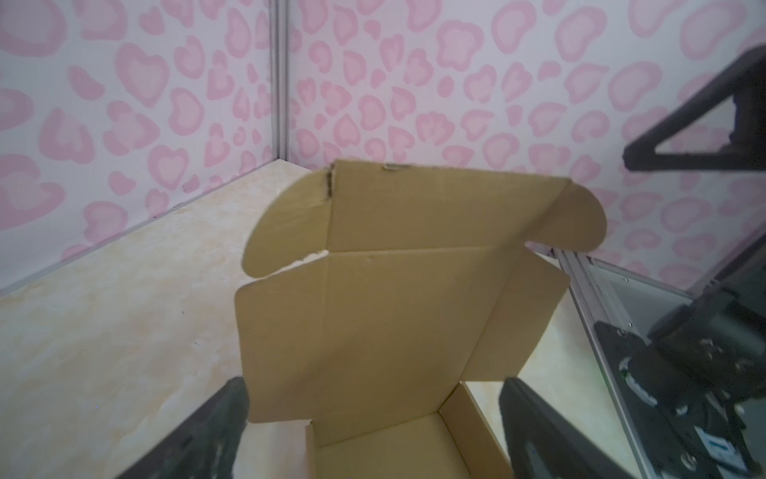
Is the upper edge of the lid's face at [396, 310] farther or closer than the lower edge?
Closer
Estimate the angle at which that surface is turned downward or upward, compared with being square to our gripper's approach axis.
Downward by 8°
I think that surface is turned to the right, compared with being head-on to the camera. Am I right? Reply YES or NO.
YES
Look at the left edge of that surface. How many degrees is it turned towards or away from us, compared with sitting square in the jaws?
Towards us by 16°
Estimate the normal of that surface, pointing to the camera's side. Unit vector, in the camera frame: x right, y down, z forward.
[0.32, 0.54, -0.78]
